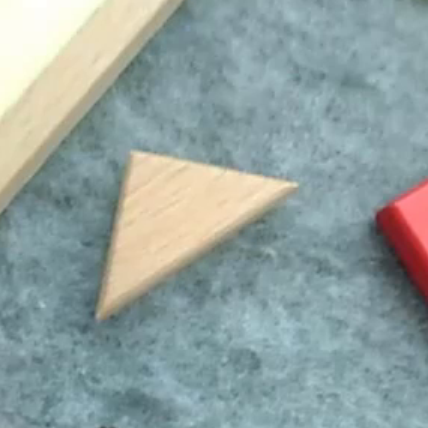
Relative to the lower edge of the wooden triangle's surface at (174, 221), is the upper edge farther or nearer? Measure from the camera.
farther
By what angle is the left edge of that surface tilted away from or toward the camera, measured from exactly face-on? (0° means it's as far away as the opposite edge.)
toward the camera by 6°
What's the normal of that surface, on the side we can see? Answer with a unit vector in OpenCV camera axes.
[0.16, -0.28, -0.95]
